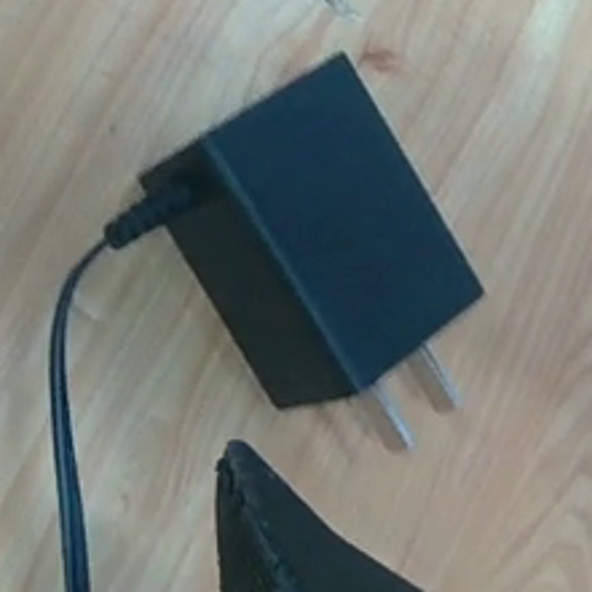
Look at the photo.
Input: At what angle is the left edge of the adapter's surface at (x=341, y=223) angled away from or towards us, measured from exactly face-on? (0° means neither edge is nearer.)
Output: 35 degrees towards
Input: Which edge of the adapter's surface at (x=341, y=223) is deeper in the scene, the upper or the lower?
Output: Upper
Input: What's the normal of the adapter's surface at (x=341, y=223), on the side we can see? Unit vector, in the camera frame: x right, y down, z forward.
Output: (0.52, -0.17, -0.83)
